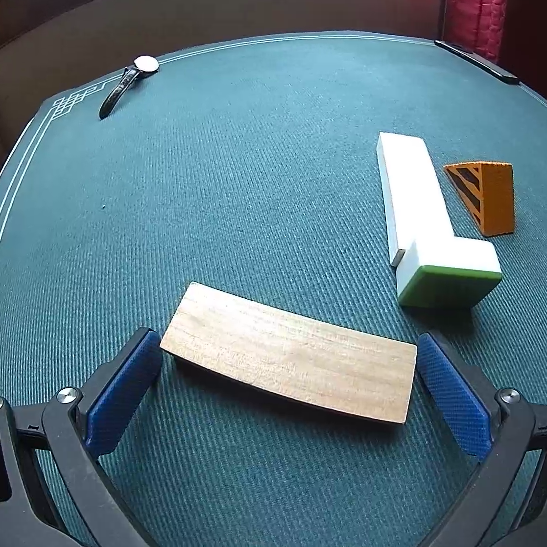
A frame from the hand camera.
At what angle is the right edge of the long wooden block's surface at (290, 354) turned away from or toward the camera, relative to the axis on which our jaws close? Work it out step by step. Normal (right, down, forward): (-0.06, -0.49, -0.87)
Line between the fingertips: (1.00, 0.01, -0.03)
Result: Toward by 2°.
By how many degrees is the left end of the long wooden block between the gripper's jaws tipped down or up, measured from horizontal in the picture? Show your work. Ends: left (172, 311); right (414, 389)
Result: Up by 18°.
